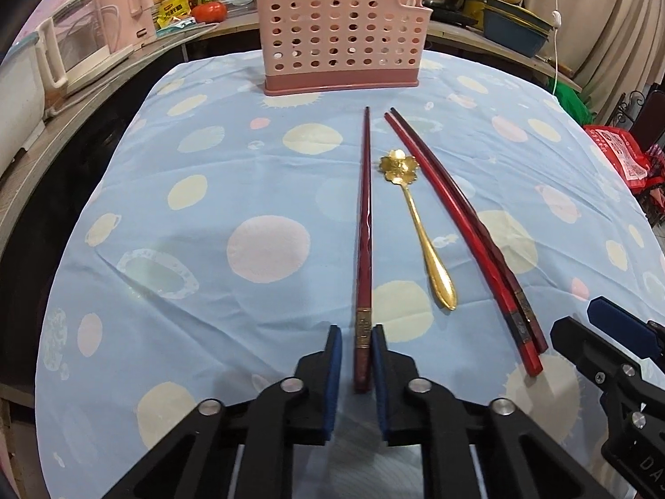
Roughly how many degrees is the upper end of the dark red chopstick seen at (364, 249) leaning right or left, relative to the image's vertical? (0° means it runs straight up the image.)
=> 1 deg right
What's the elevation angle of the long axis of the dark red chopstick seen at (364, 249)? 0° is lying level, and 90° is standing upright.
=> 1 deg
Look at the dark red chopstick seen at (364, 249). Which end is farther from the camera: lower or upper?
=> The upper end
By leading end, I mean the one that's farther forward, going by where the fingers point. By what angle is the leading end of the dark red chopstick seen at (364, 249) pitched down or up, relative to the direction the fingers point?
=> 44 deg up
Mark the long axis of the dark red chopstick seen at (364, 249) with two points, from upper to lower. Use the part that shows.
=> (366, 106) and (361, 392)
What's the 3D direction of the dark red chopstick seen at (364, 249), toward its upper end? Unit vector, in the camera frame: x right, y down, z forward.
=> [0.08, -0.84, 0.54]
